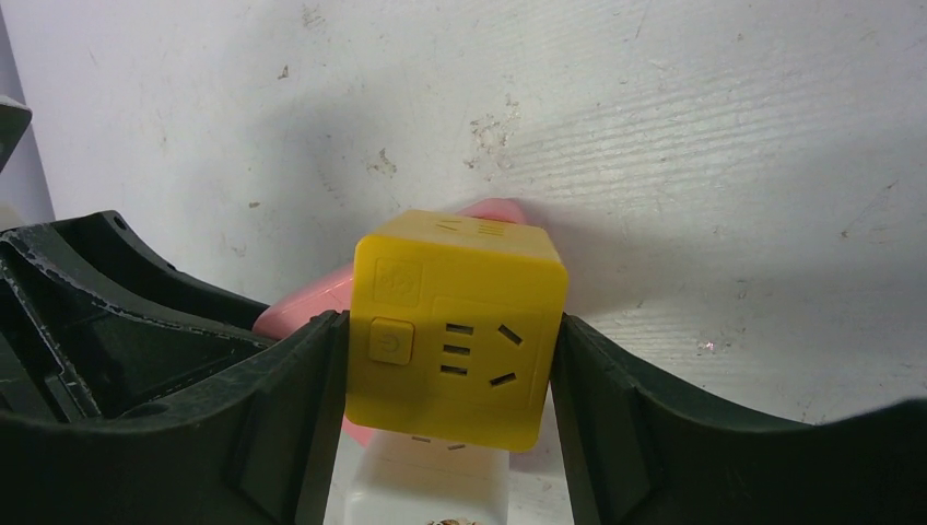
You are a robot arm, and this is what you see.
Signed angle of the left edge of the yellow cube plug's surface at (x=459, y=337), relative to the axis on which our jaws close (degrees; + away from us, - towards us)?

7

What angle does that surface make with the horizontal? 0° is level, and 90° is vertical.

27°.

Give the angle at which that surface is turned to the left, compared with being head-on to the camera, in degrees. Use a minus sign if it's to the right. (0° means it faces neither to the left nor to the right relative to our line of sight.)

7

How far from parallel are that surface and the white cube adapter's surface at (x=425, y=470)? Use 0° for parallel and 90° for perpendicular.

83°.

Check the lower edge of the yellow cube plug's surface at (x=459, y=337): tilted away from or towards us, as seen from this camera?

Away from us.

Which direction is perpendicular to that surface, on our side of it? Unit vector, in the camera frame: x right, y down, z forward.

(-0.11, 0.19, -0.98)

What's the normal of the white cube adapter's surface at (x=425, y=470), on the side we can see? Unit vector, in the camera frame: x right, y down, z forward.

(0.13, -0.94, -0.31)

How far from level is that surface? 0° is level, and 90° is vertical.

88°.

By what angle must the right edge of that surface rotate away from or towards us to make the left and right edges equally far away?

Turn it towards us by 8°.

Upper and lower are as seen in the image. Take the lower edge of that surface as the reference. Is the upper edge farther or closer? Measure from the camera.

Farther.

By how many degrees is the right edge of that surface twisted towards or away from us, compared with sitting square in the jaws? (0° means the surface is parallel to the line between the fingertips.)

Away from us by 7°.

